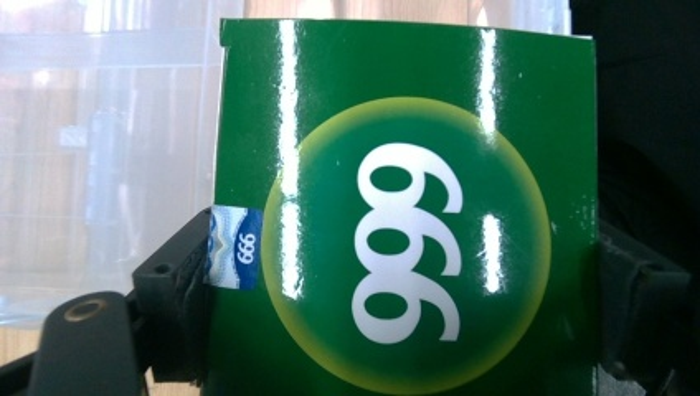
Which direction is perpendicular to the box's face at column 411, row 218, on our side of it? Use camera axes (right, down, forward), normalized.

(-0.02, -0.05, -1.00)

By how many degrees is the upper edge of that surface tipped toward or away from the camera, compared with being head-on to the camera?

0°.

